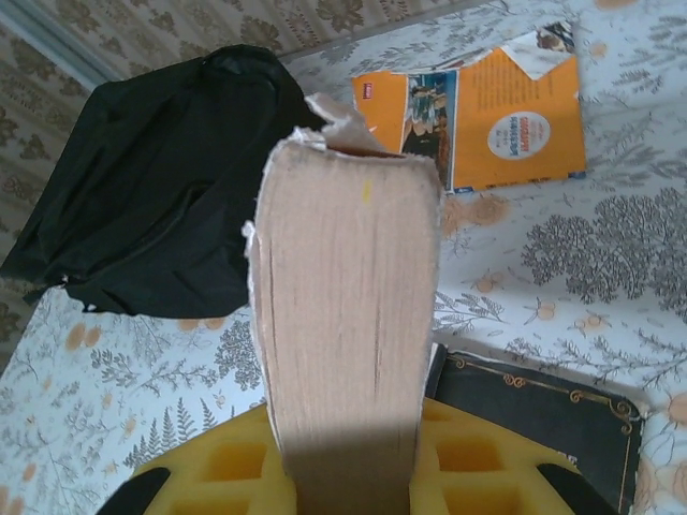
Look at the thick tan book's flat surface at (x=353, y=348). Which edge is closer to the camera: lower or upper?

Upper.

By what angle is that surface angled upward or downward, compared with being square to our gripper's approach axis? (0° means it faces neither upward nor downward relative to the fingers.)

6° up.

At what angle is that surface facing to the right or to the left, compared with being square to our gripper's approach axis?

0°.

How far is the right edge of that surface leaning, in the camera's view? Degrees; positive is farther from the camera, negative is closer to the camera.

1

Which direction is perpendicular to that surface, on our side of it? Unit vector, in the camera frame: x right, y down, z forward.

[0.00, 0.32, -0.95]

